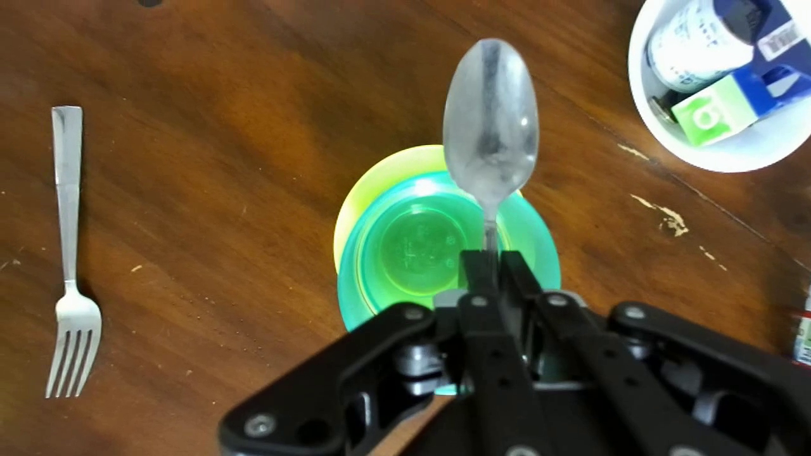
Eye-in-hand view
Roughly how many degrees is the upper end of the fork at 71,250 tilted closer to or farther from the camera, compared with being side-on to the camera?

3 deg closer

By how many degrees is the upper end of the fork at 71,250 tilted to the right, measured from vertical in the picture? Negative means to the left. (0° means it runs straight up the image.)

-3

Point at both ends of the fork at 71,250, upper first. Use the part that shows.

62,105 and 79,395

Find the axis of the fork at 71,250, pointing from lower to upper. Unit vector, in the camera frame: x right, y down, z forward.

(-0.03, -1.00, -0.03)

